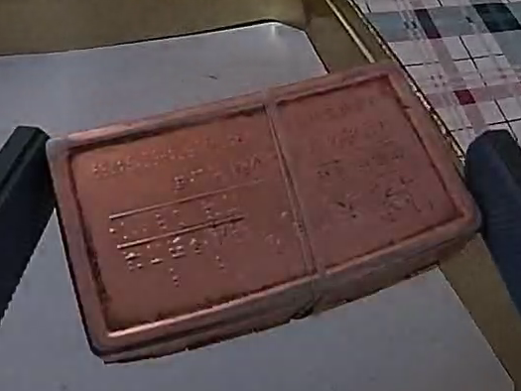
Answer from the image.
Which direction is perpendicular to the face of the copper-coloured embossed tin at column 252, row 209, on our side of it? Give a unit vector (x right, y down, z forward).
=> x=0.09, y=-0.38, z=-0.92
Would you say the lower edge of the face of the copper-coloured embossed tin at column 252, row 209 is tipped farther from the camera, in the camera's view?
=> No.
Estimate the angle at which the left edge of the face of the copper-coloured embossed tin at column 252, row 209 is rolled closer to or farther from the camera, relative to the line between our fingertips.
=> 5° closer to the camera.
